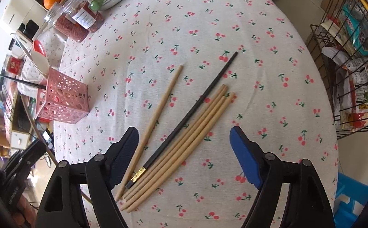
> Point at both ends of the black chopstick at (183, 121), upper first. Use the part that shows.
(237, 51) and (126, 188)
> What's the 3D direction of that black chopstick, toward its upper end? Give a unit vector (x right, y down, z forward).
[0.62, -0.78, -0.06]
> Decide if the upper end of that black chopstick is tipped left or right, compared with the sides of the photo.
right
